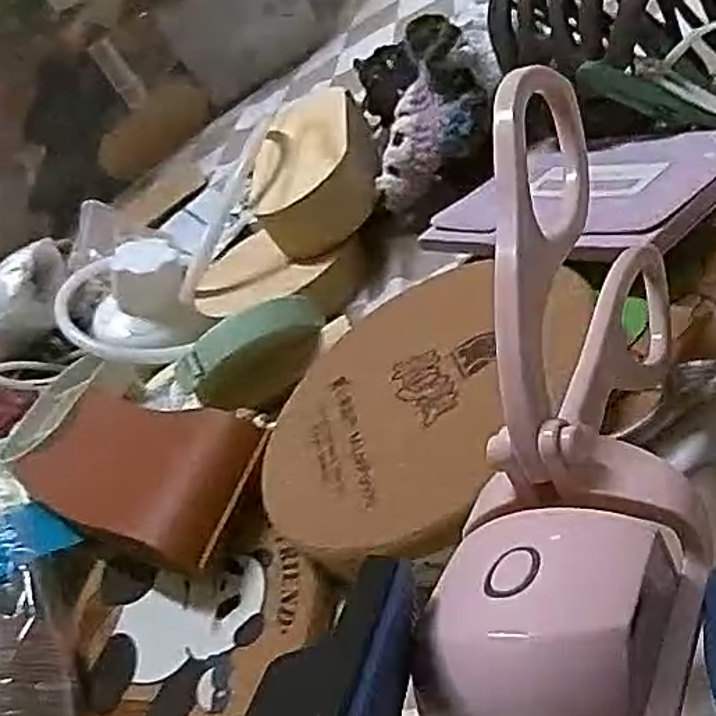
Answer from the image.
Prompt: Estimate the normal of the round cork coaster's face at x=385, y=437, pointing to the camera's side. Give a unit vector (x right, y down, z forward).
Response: x=-0.55, y=-0.67, z=-0.50

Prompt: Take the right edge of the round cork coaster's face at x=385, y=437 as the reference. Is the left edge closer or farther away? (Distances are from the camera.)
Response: Farther away.

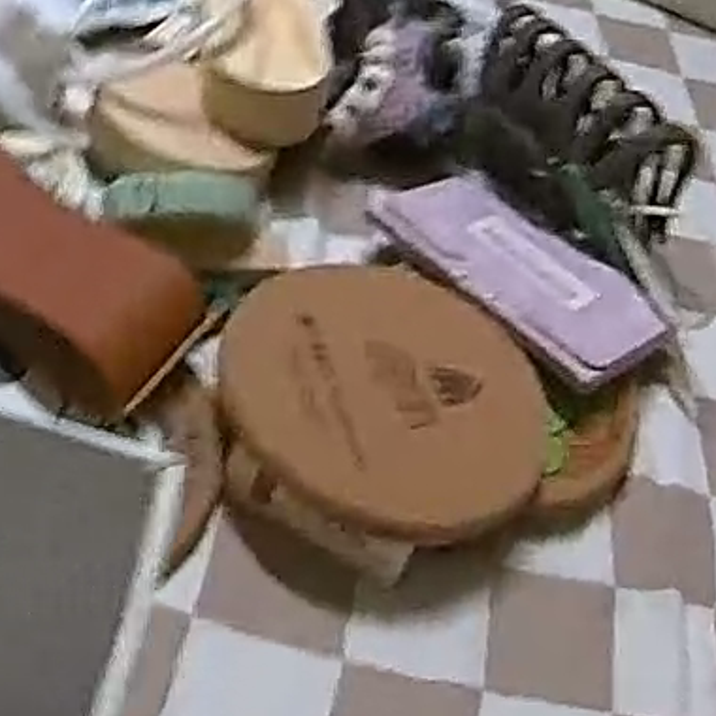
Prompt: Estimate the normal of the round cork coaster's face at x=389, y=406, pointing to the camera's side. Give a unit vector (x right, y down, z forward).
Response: x=0.27, y=-0.71, z=-0.65

